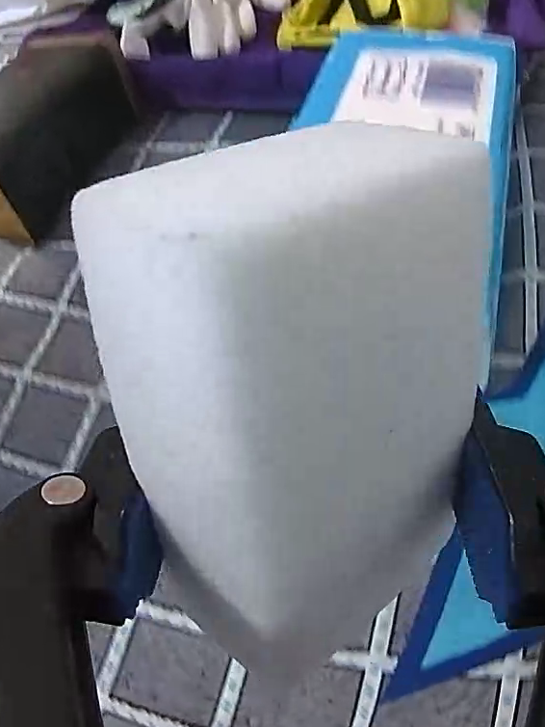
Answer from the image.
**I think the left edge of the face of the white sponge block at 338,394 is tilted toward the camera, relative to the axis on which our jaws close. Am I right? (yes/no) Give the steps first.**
Normal (right, down, forward): x=0.56, y=0.36, z=-0.75
Line between the fingertips: x=1.00, y=0.01, z=-0.07
Result: Yes.

